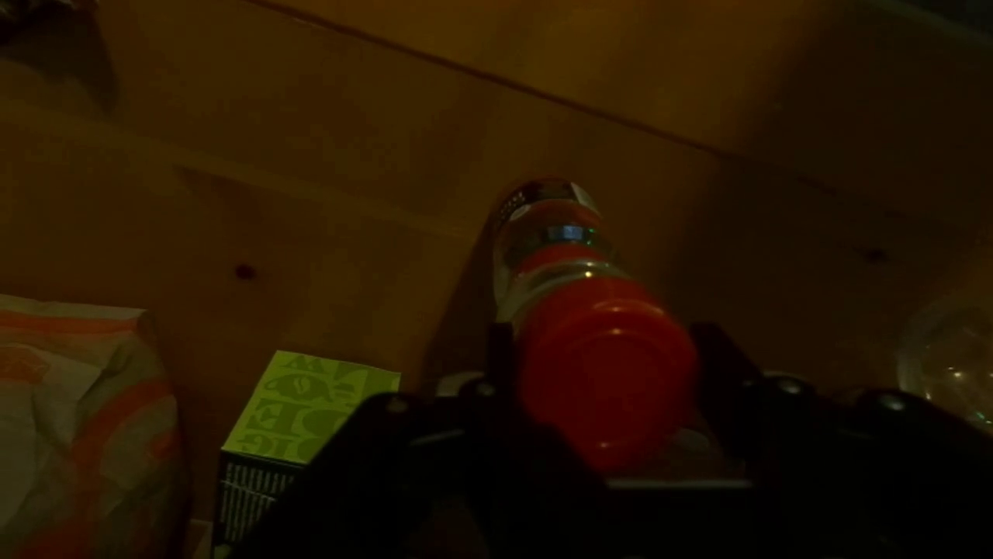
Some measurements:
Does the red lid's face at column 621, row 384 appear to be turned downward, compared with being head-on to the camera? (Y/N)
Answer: Y
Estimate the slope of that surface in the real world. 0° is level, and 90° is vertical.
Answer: 9 degrees
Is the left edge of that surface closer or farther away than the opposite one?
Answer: Closer
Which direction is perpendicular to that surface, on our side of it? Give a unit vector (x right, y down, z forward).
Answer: (0.08, 0.25, -0.96)
